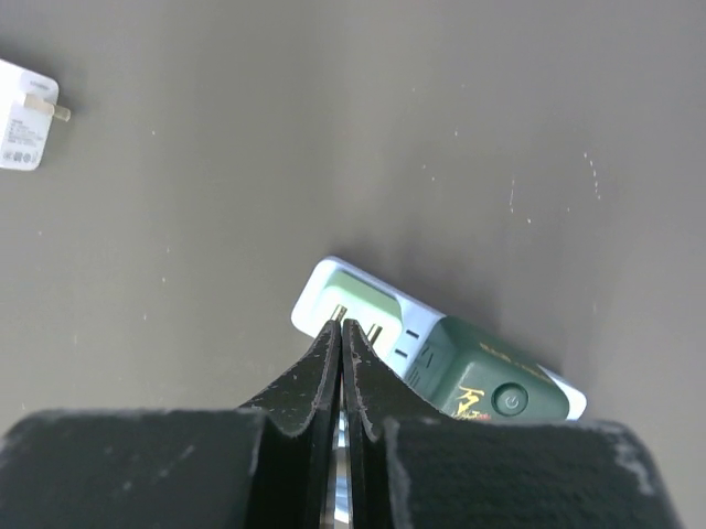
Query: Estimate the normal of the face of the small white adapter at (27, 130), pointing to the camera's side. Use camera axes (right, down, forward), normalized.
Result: [0.89, 0.44, -0.06]
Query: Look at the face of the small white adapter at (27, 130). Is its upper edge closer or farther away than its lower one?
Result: closer
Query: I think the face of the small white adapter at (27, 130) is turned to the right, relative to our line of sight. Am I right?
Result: yes
